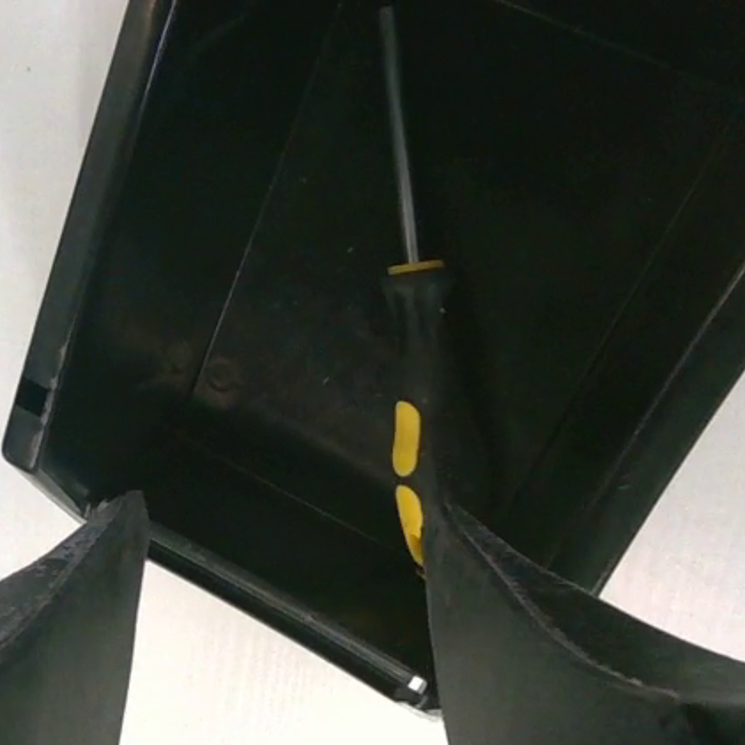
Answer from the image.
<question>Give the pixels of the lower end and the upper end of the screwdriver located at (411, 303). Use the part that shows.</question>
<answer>(424, 574) and (396, 5)</answer>
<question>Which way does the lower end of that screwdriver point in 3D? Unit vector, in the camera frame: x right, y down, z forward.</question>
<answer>[0.05, 1.00, -0.04]</answer>
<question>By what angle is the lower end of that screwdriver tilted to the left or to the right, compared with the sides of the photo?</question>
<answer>right by 3°</answer>
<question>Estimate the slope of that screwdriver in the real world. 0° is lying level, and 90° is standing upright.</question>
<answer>14°</answer>
